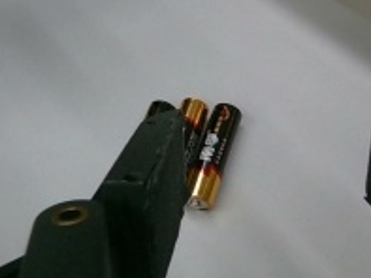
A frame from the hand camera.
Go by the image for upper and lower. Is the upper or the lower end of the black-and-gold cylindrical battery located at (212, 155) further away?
Upper.
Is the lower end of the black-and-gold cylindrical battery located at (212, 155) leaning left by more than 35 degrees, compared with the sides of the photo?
No.
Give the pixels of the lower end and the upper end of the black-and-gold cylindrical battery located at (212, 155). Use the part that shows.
(196, 209) and (228, 104)
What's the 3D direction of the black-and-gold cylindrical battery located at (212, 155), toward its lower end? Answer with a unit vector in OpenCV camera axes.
x=-0.29, y=0.84, z=-0.45
